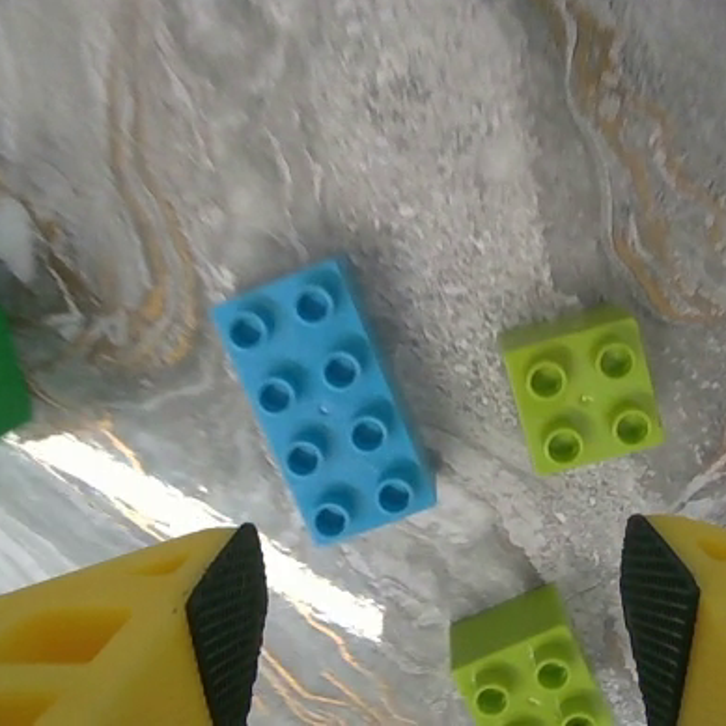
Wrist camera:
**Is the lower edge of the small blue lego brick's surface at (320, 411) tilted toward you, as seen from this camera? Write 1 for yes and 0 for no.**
0

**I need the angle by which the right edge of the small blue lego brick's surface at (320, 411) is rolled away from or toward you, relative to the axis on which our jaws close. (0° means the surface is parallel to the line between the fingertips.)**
Away from me by 2°

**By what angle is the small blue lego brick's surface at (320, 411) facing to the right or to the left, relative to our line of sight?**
To the left by 7°

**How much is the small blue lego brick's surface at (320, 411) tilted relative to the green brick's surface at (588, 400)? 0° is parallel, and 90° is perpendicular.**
6°

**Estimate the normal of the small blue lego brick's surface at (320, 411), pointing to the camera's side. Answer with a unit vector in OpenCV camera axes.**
x=-0.07, y=0.24, z=-0.97

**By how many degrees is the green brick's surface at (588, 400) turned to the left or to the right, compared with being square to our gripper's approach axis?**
To the left by 5°

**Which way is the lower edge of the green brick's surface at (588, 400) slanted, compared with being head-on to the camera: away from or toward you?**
Away from me

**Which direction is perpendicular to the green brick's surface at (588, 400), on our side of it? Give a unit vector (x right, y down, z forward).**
x=-0.17, y=0.22, z=-0.96

